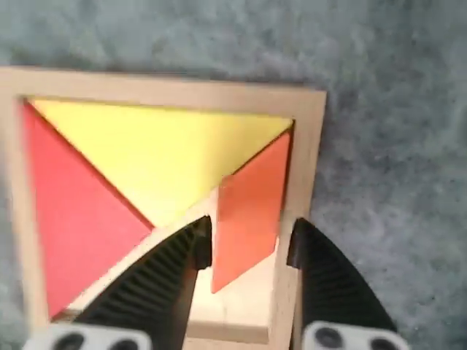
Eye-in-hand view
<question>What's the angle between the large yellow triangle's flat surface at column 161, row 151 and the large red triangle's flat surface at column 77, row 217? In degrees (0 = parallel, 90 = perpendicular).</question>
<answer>1 deg.</answer>
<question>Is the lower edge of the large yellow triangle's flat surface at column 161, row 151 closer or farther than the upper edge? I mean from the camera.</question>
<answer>Farther.</answer>
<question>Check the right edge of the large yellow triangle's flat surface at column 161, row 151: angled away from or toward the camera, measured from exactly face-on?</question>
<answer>Toward.</answer>
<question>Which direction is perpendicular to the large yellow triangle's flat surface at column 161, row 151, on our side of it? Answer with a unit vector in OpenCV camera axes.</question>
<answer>[-0.07, 0.28, -0.96]</answer>
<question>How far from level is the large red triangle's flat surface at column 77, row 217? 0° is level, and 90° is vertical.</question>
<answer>1 deg.</answer>
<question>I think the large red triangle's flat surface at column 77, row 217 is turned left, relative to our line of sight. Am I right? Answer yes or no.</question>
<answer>Yes.</answer>
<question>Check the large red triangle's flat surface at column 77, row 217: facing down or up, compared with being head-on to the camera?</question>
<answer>Down.</answer>
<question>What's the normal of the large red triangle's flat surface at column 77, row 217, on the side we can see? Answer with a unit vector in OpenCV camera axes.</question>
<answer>[-0.08, 0.29, -0.95]</answer>
